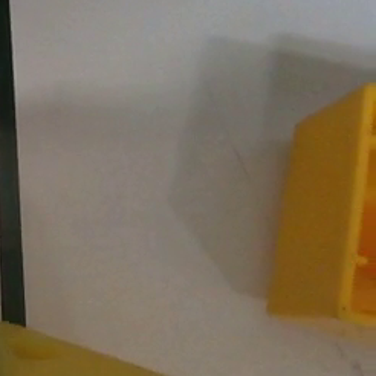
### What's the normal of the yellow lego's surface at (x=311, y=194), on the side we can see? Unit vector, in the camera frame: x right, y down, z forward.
(-0.95, -0.21, -0.25)

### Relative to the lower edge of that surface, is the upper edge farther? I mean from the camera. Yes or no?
Yes.

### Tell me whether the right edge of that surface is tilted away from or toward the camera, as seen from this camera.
Toward the camera.

